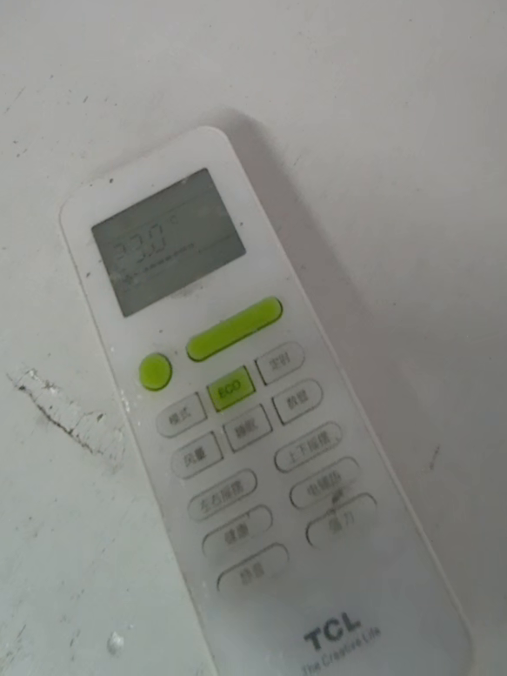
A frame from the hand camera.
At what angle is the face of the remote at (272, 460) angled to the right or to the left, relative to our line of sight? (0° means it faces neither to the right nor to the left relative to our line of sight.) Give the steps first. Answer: Normal (right, down, forward): x=-0.03, y=-0.11, z=-0.99
Result: 0 degrees.
